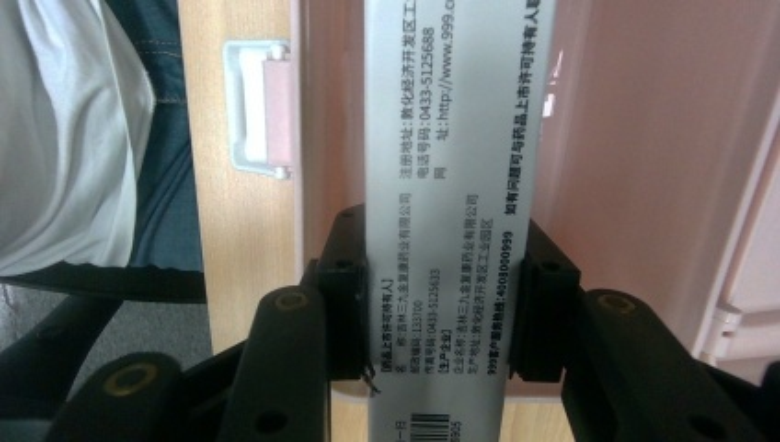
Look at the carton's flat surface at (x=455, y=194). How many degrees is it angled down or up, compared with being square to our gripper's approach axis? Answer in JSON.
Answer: {"direction": "none", "degrees": 0}
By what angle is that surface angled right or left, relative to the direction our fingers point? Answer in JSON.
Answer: {"direction": "right", "degrees": 1}
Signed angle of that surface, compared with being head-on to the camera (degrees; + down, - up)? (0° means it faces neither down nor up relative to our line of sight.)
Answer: 14
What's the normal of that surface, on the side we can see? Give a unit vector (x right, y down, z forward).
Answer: x=0.02, y=0.29, z=-0.96
